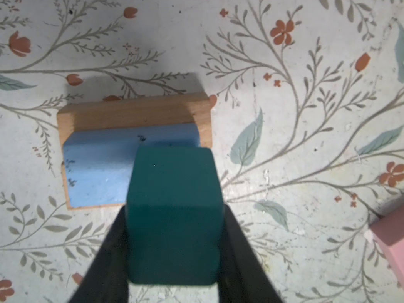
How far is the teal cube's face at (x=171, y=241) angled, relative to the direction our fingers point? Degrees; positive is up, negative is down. 14
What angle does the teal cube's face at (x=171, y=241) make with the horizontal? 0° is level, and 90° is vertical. 3 deg
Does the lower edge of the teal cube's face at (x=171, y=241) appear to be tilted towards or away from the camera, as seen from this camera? away
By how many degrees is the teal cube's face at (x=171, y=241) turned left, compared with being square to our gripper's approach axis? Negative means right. 0
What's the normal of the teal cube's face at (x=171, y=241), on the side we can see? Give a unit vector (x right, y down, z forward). x=0.11, y=0.47, z=-0.87
